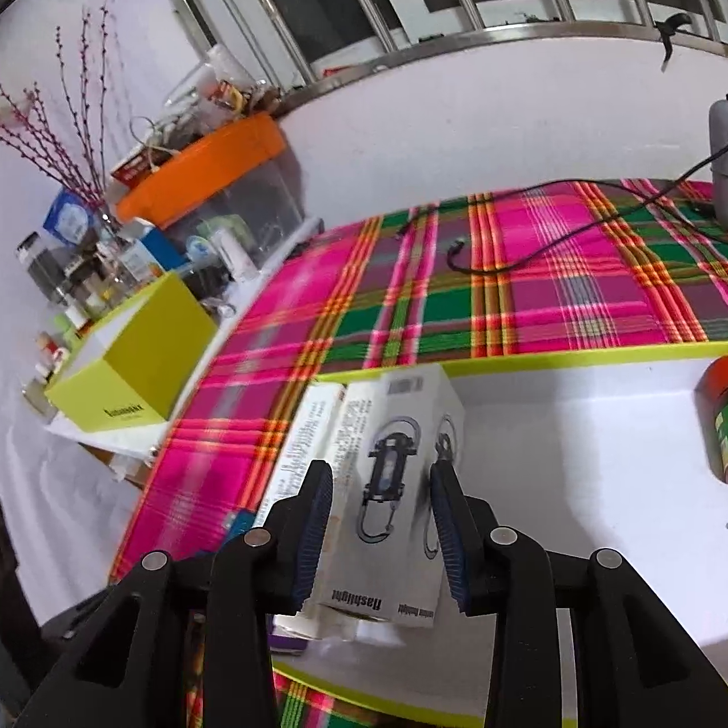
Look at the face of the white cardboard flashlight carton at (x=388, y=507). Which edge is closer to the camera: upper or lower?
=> lower
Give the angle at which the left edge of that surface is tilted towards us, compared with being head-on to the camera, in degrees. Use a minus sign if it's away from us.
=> -25
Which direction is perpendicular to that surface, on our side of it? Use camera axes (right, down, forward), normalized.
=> x=-0.45, y=-0.65, z=-0.62
